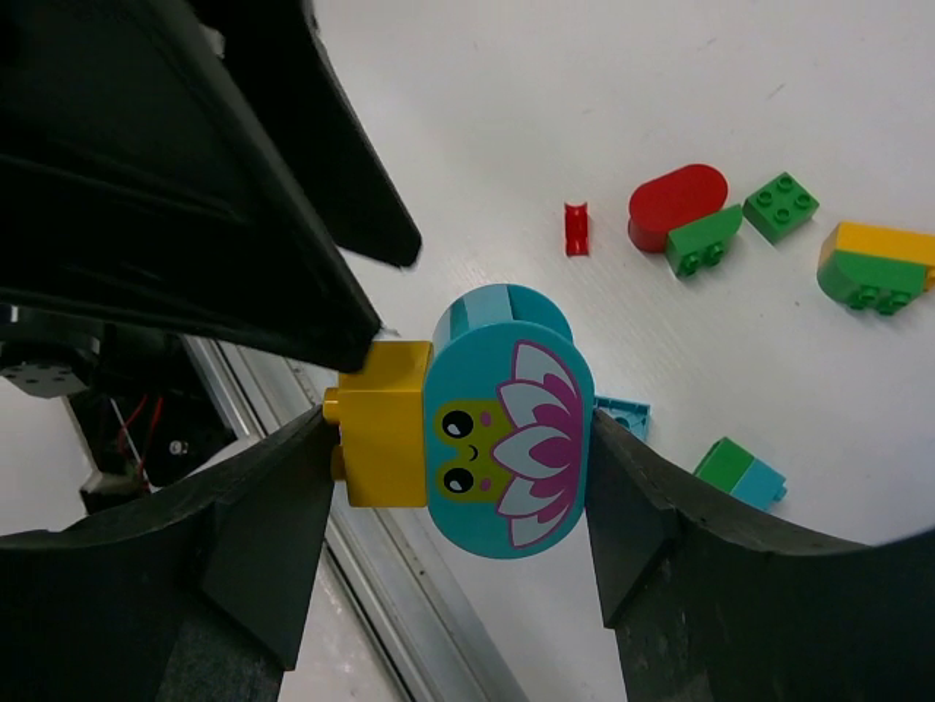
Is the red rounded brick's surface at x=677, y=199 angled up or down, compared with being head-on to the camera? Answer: up
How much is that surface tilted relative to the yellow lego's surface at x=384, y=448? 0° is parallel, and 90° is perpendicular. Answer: 40 deg
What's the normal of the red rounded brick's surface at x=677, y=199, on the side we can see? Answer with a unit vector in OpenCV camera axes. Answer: (-0.24, -0.26, -0.93)
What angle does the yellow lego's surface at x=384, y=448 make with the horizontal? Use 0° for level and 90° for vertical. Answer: 40 deg
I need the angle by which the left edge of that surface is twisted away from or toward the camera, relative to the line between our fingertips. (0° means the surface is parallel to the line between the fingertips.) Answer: 0 deg
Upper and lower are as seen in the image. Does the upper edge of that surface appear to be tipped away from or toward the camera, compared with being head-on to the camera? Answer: toward the camera
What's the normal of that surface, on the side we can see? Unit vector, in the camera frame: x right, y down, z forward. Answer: (-0.02, 0.38, -0.92)
